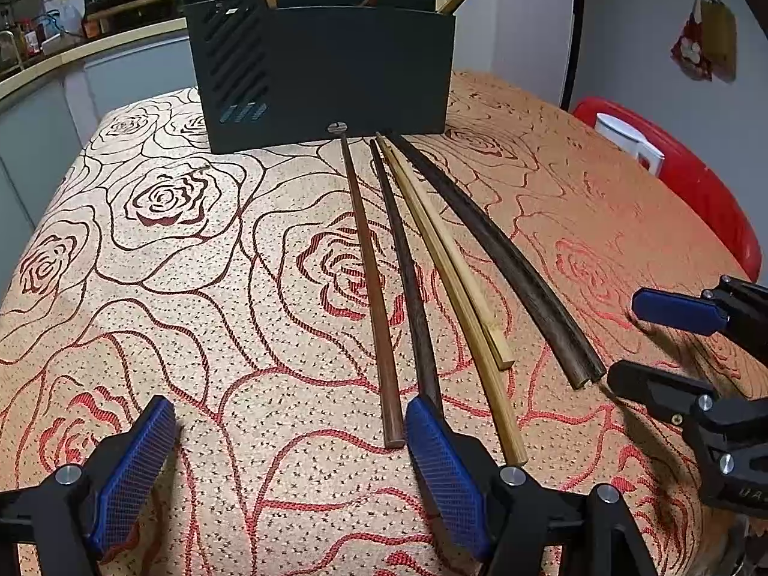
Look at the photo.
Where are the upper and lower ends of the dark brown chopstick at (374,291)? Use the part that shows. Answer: (341,135) and (395,448)
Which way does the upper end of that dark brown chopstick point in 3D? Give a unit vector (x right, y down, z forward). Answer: x=-0.14, y=-0.71, z=0.69
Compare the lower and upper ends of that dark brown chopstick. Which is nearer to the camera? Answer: lower
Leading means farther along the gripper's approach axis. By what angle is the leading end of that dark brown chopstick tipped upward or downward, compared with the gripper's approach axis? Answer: 33 degrees up
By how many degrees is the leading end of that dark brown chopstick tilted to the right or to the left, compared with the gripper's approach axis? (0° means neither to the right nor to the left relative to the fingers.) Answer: 3 degrees right
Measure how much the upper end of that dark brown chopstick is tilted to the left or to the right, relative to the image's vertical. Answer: 10 degrees left
